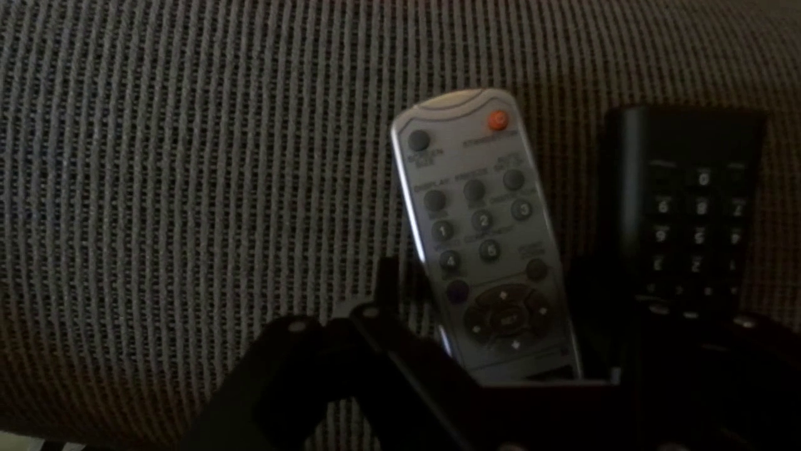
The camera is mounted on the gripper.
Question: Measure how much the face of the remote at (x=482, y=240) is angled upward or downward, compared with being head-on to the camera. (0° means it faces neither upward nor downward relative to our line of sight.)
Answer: 3 degrees downward.

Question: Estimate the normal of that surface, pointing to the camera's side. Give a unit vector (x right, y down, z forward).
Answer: (0.05, 0.01, -1.00)

